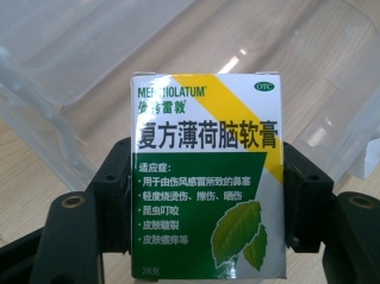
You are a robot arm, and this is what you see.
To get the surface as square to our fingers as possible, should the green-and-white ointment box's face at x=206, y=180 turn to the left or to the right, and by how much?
Turn it 1° to the right
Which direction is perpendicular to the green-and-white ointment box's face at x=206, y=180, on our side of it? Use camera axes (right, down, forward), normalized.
(0.05, -0.09, -0.99)
